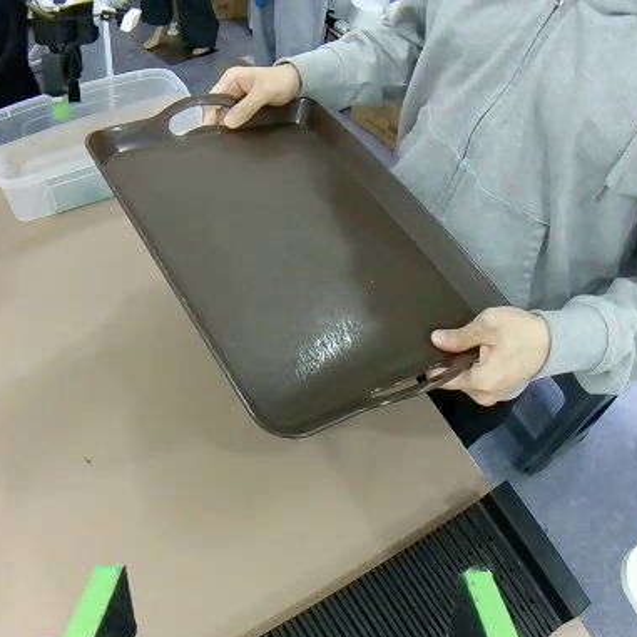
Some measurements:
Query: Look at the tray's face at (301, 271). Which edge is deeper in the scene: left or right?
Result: the right edge
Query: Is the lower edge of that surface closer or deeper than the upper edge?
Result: closer
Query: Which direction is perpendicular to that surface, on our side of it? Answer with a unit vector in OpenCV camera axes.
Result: x=0.25, y=-0.60, z=-0.76
